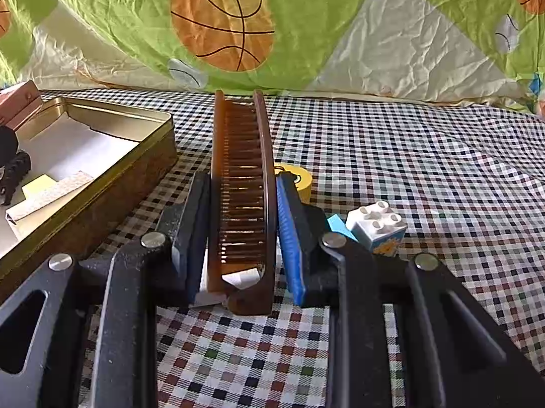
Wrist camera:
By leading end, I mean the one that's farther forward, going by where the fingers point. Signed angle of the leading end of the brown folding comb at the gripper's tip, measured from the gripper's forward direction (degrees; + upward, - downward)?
34

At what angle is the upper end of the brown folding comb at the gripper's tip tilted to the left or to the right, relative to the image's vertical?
0°

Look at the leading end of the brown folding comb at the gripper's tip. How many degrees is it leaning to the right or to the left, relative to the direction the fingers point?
0°

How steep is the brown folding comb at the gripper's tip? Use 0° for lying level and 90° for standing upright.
28°

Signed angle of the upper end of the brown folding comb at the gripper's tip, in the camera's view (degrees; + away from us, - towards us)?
25

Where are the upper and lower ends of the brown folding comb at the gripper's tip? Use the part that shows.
(242,90) and (242,315)

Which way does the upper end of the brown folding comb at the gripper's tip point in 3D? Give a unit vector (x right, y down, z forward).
x=-0.05, y=-0.93, z=0.36

